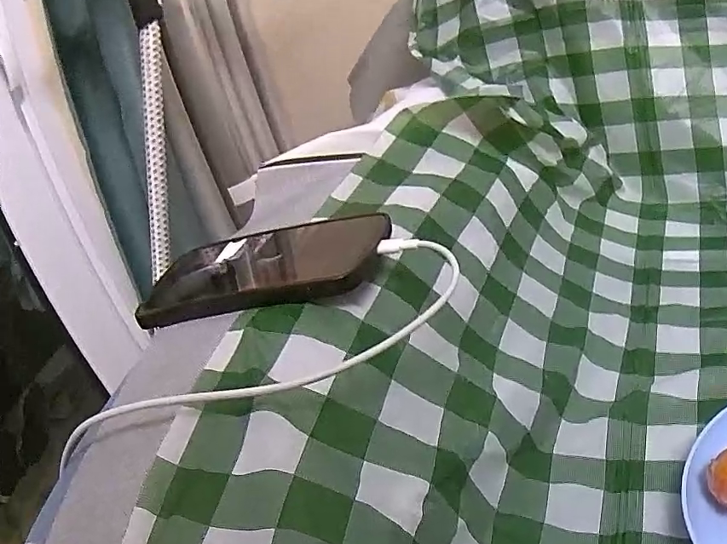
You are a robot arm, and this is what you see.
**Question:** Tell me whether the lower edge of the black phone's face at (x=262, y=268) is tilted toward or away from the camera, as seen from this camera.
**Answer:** Toward

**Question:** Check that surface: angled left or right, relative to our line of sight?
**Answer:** Left

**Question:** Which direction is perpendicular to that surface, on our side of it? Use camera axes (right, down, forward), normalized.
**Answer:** x=-0.25, y=-0.85, z=-0.47

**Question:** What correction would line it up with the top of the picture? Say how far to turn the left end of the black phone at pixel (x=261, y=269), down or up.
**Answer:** Turn it 13° up

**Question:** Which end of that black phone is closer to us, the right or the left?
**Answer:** Right

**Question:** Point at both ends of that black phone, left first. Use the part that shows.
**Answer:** (x=133, y=305) and (x=392, y=244)

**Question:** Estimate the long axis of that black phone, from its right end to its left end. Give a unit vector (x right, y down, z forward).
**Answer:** x=-0.95, y=0.12, z=0.29

